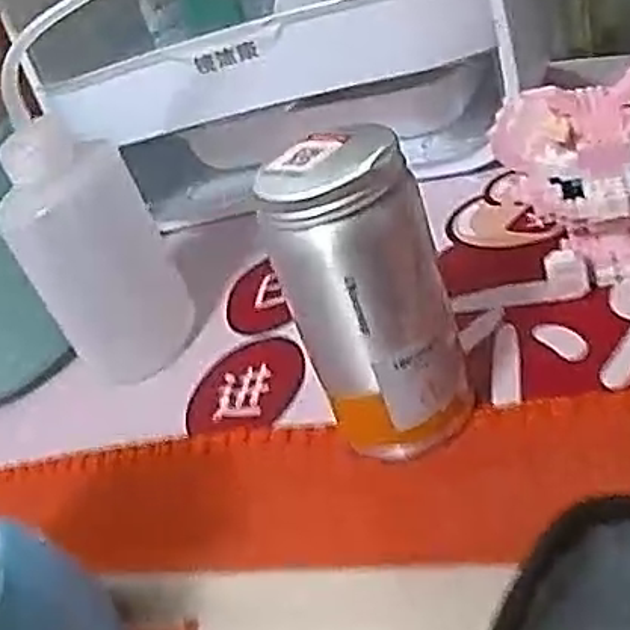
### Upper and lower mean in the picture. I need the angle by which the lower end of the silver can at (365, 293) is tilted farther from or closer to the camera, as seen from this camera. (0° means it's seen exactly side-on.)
Farther by 29 degrees

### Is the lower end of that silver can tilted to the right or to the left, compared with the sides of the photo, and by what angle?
Right by 18 degrees

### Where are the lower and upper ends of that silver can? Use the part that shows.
(421, 452) and (314, 134)

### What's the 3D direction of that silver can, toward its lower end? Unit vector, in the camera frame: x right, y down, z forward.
(0.33, 0.82, 0.47)

